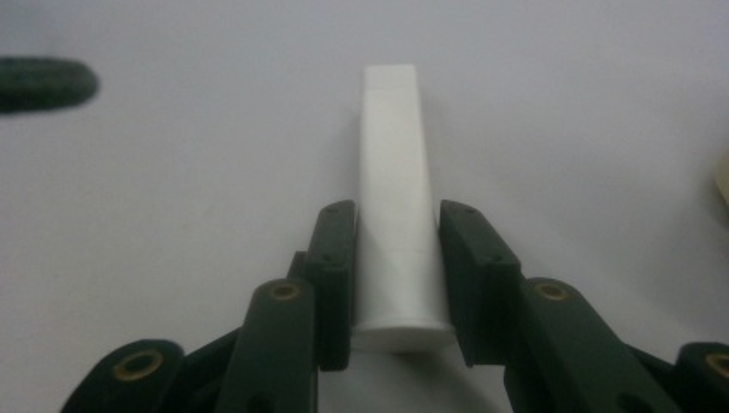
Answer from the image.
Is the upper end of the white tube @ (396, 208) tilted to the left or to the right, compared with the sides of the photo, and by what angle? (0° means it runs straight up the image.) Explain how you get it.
Ends: upper (385, 66); lower (407, 351)
Result: 4° left.
